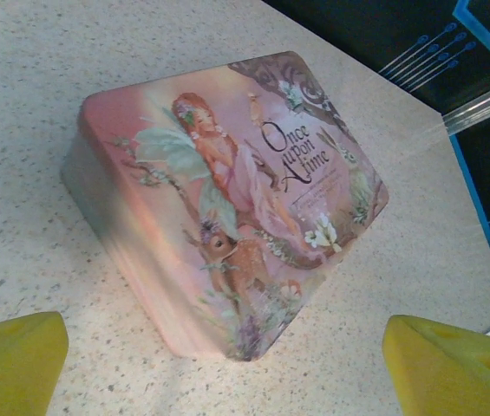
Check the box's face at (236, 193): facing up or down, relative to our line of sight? Up.
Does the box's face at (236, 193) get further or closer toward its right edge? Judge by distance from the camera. Further.
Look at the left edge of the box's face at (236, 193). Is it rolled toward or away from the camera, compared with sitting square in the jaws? Toward.
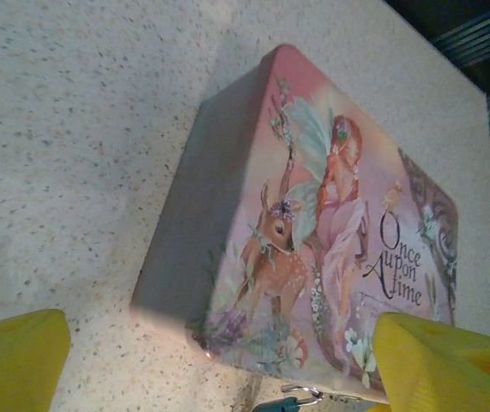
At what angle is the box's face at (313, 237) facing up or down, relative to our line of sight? Up by 6°.
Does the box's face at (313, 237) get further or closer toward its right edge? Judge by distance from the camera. Further.
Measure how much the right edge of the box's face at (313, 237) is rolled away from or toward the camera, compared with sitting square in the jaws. Away by 36°.
